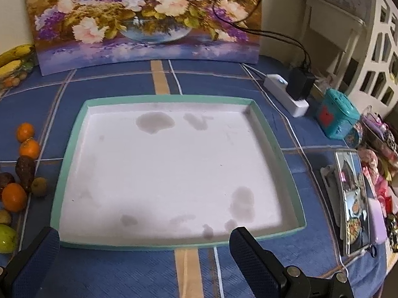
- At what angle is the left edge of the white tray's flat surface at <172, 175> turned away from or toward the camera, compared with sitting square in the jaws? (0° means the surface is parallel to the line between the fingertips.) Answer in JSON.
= {"direction": "away", "degrees": 3}
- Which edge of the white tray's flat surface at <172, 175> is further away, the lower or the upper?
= upper
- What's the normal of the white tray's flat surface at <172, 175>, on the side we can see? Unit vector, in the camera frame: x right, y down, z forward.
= [0.17, -0.64, -0.75]
